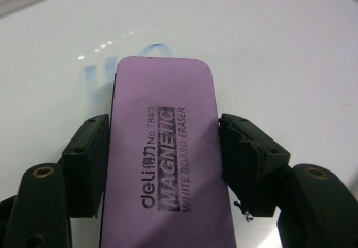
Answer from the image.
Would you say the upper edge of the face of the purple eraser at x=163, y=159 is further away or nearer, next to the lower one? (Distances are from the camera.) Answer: further away
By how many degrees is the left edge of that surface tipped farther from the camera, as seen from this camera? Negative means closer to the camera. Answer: -8
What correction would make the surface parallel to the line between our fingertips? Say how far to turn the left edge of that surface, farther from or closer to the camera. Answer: turn it 3 degrees farther from the camera
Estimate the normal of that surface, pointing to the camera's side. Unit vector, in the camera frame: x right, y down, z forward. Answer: (0.18, -0.45, -0.87)
